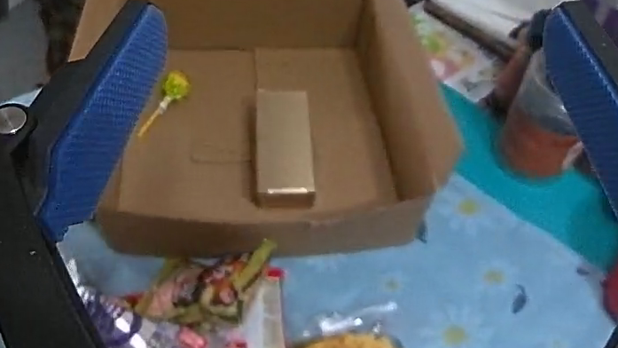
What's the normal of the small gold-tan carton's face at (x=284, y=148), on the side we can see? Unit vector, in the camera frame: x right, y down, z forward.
(0.03, -0.46, -0.89)
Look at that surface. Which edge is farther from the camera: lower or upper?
the upper edge
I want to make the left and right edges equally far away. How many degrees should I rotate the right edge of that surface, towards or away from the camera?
0 degrees
